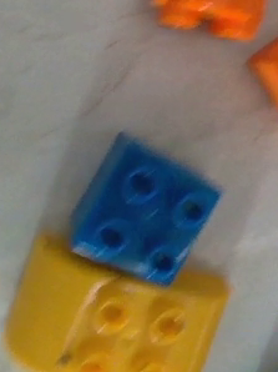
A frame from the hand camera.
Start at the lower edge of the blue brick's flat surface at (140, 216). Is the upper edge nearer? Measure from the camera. Yep
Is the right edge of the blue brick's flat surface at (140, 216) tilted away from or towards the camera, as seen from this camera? Away from the camera
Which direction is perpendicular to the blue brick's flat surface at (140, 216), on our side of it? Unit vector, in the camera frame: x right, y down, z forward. x=0.16, y=0.24, z=-0.96
